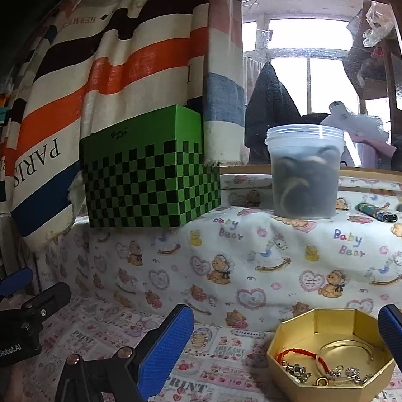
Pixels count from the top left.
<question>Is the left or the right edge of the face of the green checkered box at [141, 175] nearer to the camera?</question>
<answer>the right edge</answer>
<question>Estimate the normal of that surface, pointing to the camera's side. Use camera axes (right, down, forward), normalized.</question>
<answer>(-0.42, 0.16, -0.89)</answer>
